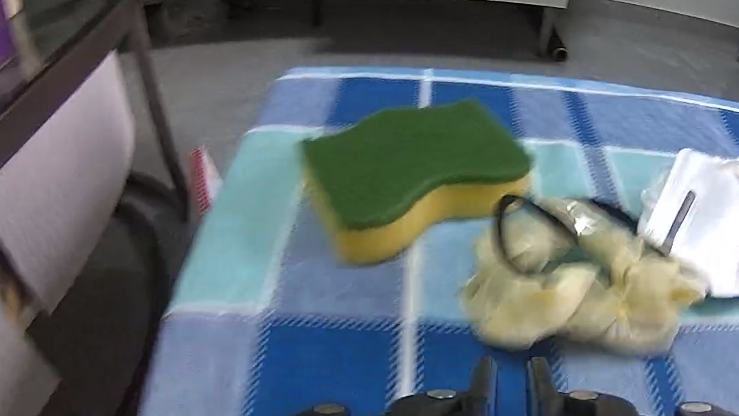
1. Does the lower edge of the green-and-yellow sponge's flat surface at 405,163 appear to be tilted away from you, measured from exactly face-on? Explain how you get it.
Normal (right, down, forward): x=-0.04, y=-0.71, z=-0.70
Result: no
